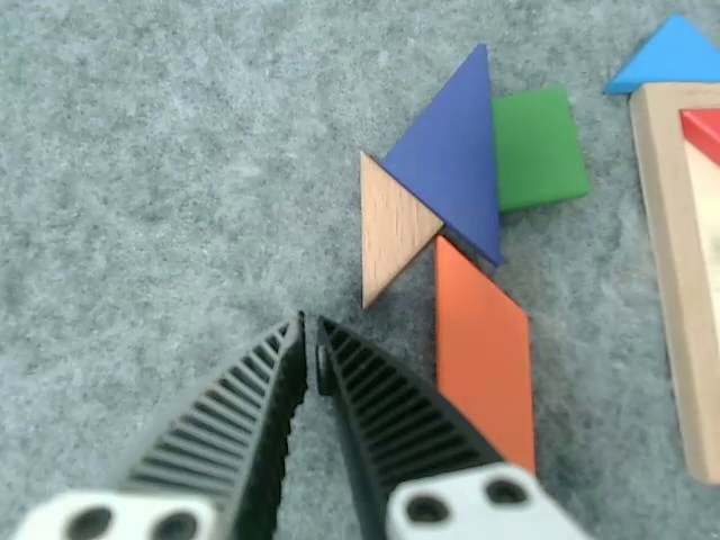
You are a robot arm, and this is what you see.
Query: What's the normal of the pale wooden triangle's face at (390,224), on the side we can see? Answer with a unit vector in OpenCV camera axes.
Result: x=0.05, y=-0.13, z=-0.99
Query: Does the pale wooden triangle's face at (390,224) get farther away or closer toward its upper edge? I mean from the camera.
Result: Farther away.
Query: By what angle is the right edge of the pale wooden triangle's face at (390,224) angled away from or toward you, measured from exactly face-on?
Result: 6 deg away.
